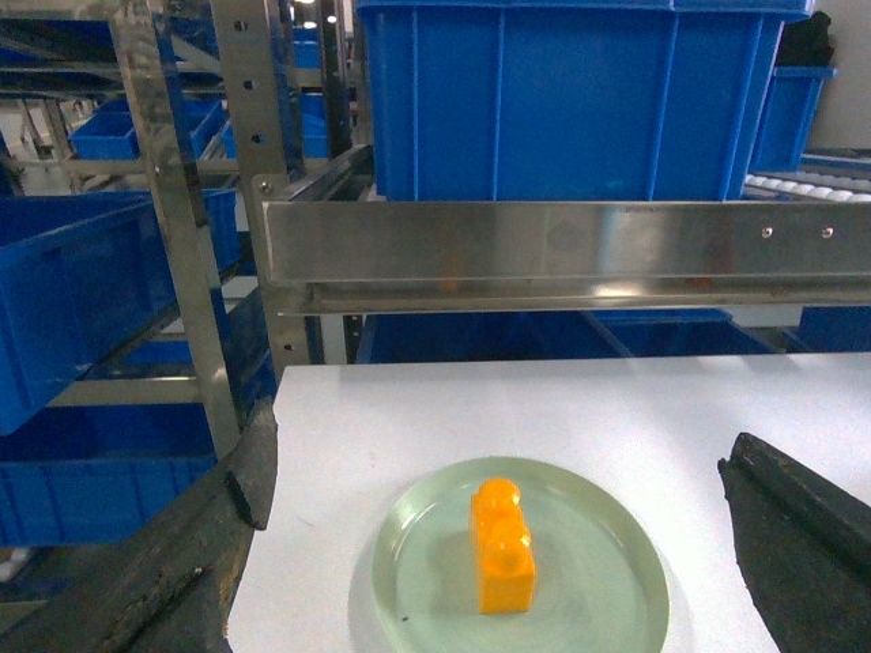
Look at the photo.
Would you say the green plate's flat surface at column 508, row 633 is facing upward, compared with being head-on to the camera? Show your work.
Normal (right, down, forward): (0.00, -0.86, -0.52)
Result: yes
